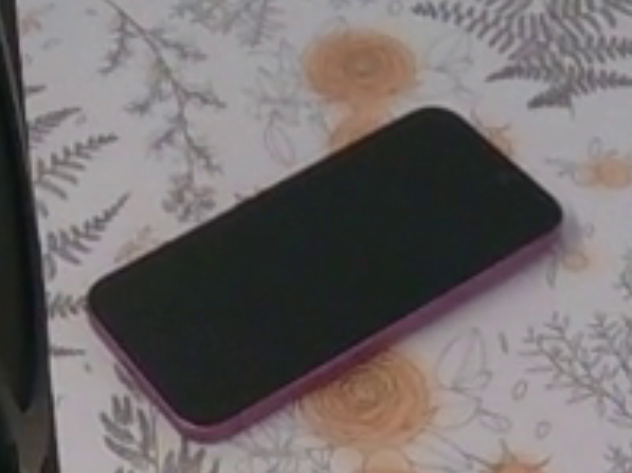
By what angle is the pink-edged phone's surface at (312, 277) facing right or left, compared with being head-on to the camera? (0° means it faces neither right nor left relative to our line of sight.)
1 deg right

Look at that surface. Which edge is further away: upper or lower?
upper

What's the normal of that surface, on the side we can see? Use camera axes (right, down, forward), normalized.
(0.01, -0.68, -0.73)

